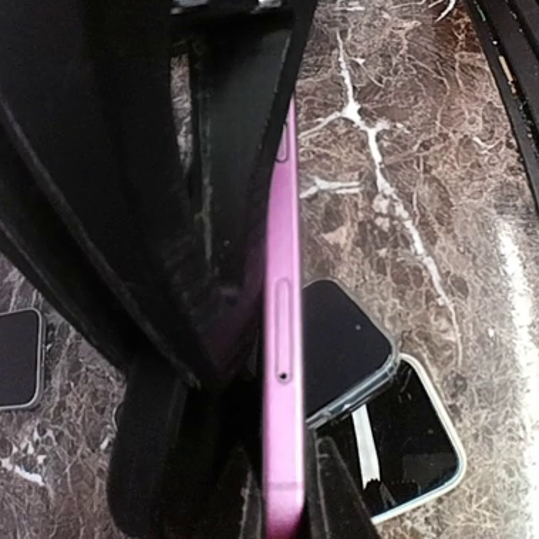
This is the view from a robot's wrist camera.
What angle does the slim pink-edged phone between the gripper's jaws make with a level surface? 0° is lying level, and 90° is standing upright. 5°
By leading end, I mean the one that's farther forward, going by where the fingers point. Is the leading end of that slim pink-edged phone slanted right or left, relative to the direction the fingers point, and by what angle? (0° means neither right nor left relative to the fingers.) 2° right
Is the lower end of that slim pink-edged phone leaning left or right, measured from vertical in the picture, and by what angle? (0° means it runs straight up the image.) 0°
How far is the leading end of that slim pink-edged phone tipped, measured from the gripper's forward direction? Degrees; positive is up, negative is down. 36
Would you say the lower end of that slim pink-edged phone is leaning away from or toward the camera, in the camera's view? toward
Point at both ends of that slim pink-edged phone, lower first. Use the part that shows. 281,538 and 284,101
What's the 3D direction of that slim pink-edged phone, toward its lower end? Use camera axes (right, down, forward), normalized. (-0.02, 0.93, -0.37)
